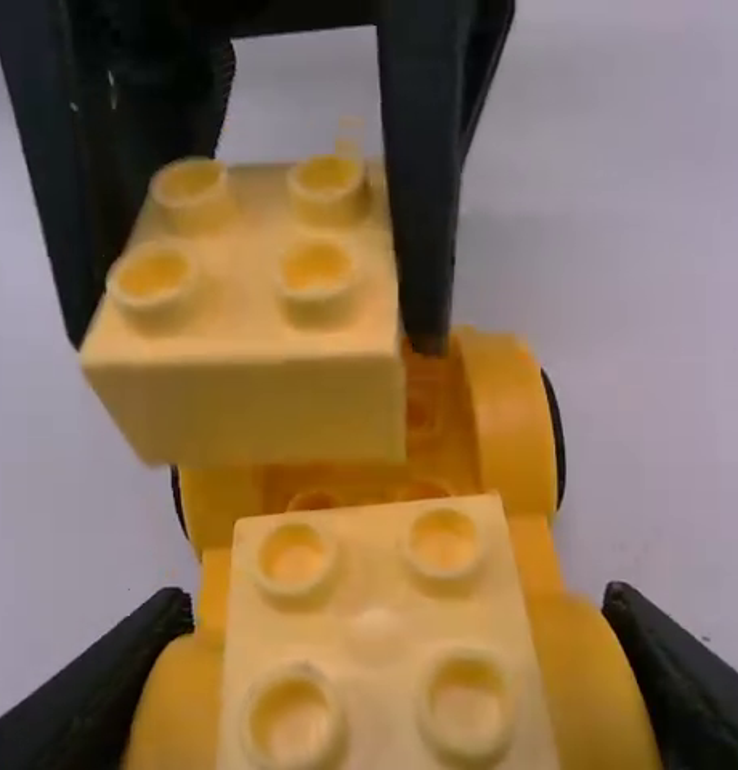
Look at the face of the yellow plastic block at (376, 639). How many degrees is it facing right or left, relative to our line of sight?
4° left
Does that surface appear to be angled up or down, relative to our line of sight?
up
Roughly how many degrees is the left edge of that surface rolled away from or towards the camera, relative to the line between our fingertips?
2° away
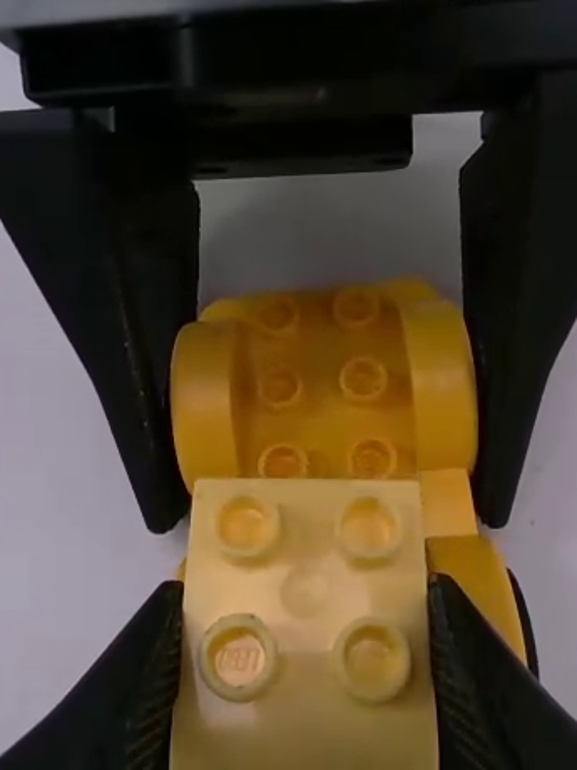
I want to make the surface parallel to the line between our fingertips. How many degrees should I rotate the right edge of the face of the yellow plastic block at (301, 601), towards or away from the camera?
0°
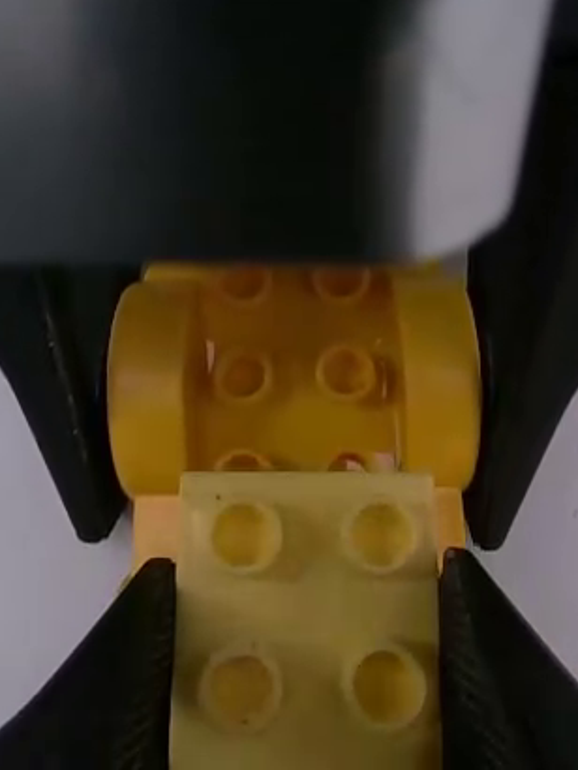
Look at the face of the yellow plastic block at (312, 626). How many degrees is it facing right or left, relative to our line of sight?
4° right
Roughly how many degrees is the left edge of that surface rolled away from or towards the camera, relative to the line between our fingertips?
4° towards
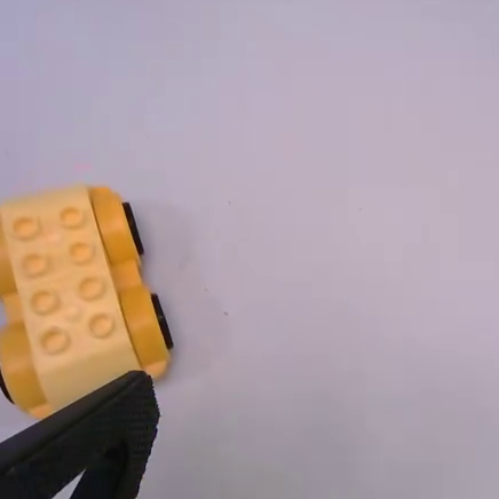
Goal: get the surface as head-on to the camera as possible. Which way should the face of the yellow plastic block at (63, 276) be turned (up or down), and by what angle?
turn it 16° down
